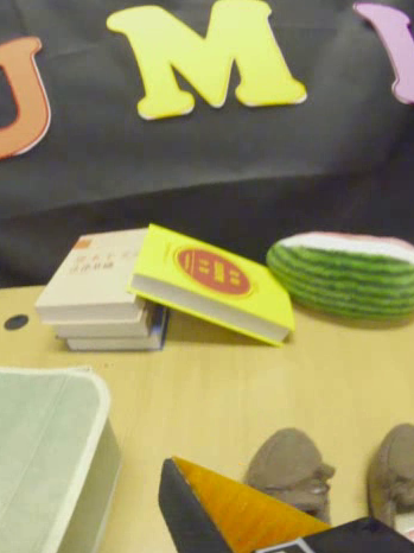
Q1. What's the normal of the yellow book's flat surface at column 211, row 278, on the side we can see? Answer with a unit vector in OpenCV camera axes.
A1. x=0.39, y=-0.78, z=-0.48

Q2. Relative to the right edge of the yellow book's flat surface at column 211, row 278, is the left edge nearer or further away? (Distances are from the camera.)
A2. nearer

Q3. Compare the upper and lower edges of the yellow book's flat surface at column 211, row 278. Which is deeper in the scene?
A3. the upper edge

